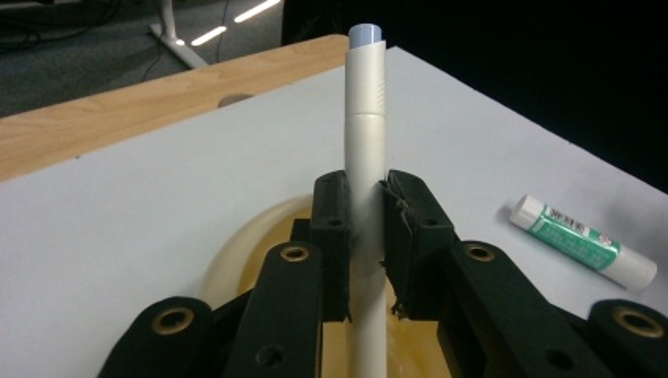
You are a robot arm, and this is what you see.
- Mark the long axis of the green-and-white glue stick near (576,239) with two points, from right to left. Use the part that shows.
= (650,282) and (516,205)
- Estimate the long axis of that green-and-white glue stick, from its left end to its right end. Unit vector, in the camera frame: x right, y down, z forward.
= [0.80, 0.53, -0.27]
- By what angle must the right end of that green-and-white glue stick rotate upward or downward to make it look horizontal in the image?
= Turn it 30 degrees upward
